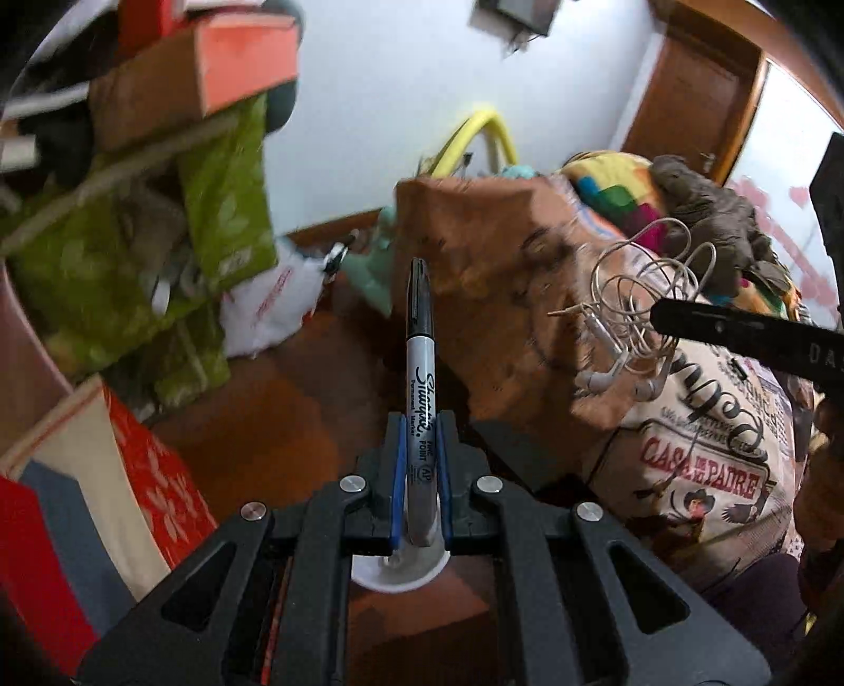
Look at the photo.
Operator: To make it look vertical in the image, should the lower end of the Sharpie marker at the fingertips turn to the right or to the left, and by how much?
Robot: Turn it to the left by 1 degree.
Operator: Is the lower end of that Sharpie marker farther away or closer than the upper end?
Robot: Closer.
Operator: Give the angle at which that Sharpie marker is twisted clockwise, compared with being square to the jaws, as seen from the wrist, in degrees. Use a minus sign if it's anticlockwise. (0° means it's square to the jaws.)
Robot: -1
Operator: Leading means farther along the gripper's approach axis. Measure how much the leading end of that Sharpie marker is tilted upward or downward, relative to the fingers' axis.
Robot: Upward by 46 degrees.
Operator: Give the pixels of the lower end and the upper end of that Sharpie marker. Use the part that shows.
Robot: (x=422, y=546) and (x=419, y=258)
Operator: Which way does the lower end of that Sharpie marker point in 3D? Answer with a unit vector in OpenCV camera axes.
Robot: [0.01, 0.88, -0.48]
